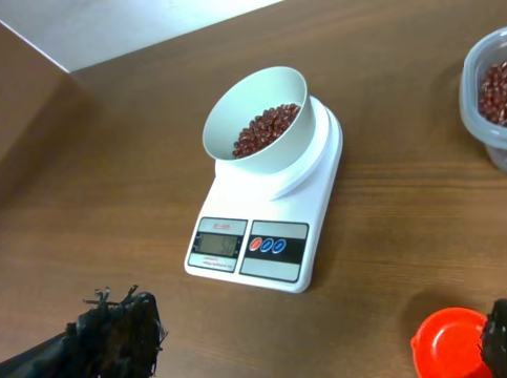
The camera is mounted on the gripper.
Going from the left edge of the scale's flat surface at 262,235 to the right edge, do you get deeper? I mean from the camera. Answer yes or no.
no
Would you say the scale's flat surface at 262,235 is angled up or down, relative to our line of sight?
up
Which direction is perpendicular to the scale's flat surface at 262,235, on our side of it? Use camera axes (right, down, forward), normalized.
[-0.58, -0.39, -0.71]
